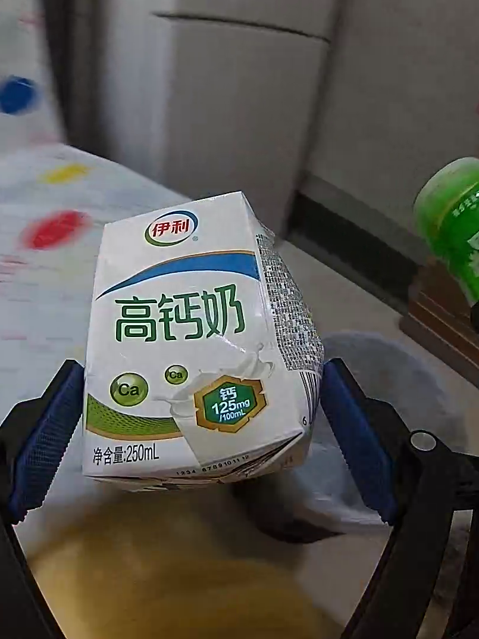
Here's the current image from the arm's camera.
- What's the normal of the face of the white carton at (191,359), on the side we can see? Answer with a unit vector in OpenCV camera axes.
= (-0.08, -0.48, -0.88)
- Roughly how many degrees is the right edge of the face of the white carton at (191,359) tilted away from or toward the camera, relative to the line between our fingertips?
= Toward by 11°.
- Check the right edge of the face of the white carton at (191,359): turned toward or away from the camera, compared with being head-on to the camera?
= Toward.
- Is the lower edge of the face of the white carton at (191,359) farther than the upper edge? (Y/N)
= N
